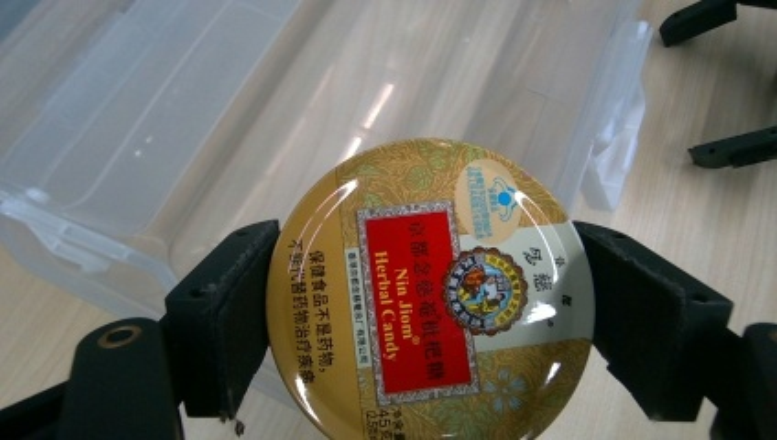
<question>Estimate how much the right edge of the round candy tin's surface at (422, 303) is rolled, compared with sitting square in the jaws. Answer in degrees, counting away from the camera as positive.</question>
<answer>1</answer>
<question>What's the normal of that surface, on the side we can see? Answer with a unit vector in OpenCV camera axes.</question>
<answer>[0.01, -0.13, -0.99]</answer>
